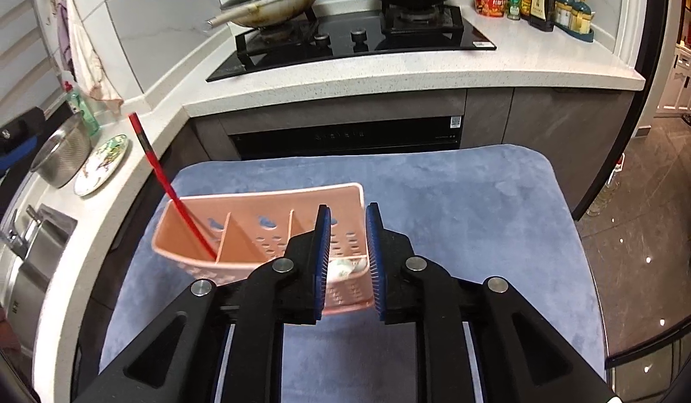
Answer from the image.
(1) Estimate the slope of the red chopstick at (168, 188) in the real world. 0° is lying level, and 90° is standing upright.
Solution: 66 degrees
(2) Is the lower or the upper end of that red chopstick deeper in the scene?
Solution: lower
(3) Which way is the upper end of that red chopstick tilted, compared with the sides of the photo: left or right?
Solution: left
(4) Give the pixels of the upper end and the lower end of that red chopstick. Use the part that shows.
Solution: (131, 113) and (216, 259)
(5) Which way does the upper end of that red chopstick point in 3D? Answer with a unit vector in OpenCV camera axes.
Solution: (-0.34, -0.79, -0.51)
